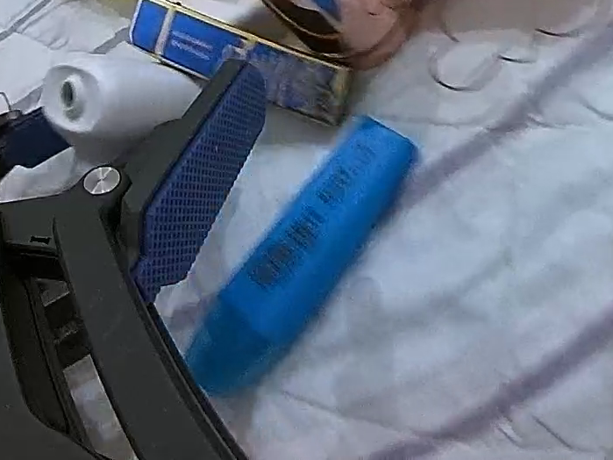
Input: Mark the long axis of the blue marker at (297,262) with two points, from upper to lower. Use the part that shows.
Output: (393,129) and (200,388)
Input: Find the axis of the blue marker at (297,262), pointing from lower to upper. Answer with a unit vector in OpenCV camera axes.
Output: x=0.58, y=-0.81, z=-0.04
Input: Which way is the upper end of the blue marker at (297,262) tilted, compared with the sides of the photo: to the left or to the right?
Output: Right.
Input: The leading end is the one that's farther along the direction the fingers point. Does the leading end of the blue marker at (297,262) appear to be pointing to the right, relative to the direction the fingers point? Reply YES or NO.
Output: YES
